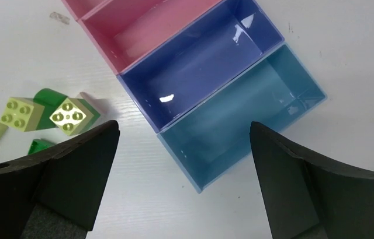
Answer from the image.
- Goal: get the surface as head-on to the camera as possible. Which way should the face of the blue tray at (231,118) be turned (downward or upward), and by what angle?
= Turn it up by 3°
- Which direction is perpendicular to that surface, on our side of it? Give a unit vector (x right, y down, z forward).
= [-0.04, 0.06, -1.00]
